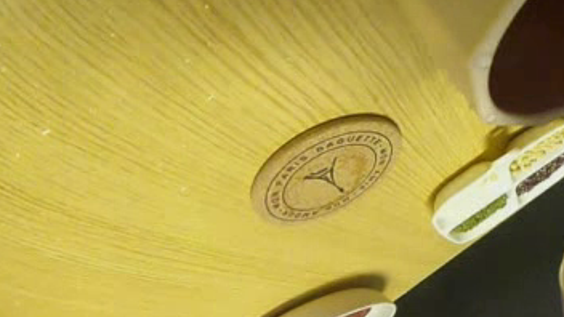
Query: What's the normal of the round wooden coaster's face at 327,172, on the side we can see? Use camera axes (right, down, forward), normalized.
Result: x=0.43, y=0.70, z=-0.57
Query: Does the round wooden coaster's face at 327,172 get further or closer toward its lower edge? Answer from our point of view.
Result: further
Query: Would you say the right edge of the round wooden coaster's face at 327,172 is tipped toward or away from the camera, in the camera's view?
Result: away
